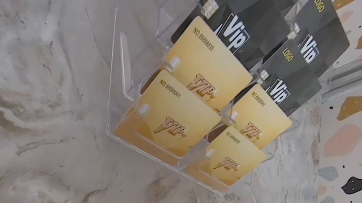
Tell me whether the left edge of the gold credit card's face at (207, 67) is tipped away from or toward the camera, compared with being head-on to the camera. toward the camera
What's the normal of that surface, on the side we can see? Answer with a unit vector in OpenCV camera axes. x=0.44, y=0.57, z=-0.69
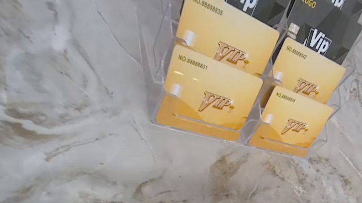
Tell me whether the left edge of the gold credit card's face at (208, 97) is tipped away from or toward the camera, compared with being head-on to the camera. toward the camera
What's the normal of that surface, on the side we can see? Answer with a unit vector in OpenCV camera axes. x=0.31, y=0.41, z=-0.86
